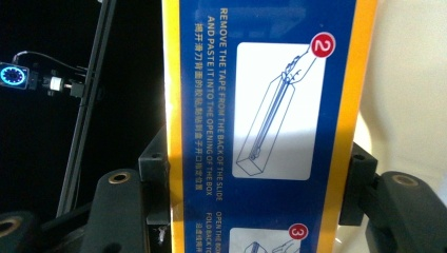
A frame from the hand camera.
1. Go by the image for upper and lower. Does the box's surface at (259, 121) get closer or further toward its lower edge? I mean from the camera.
Further
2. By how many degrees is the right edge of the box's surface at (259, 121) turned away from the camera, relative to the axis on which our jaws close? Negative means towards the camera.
-3
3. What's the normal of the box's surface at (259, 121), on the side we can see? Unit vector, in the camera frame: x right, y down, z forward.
(-0.04, 0.24, -0.97)
